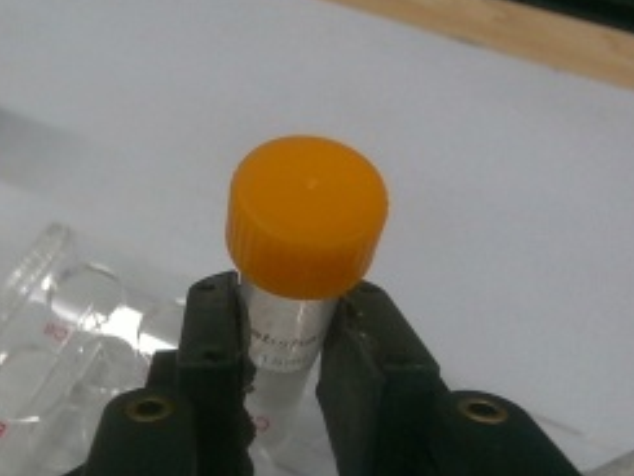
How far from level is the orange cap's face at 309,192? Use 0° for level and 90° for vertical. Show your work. Normal (right, down, forward): x=0.14, y=-0.56, z=-0.82
Up: x=0.18, y=-0.62, z=-0.76
Result: 5°.
